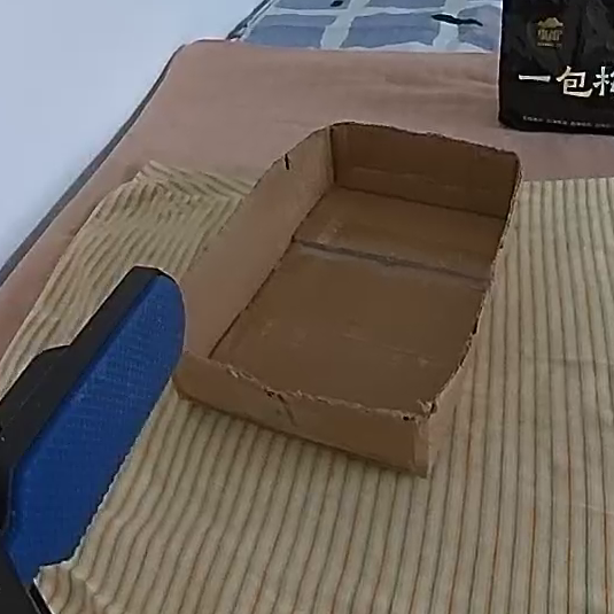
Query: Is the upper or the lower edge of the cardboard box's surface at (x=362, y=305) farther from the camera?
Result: Upper.
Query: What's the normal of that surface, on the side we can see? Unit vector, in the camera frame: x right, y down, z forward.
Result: (-0.10, -0.71, -0.69)
